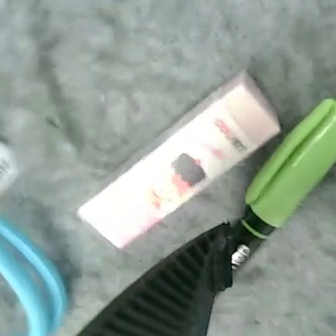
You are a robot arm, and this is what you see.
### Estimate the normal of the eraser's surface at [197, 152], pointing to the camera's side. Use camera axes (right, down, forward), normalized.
x=-0.26, y=0.33, z=-0.91

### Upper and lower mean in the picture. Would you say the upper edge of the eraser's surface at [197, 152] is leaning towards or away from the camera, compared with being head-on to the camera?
towards

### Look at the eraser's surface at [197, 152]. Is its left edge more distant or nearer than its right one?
more distant

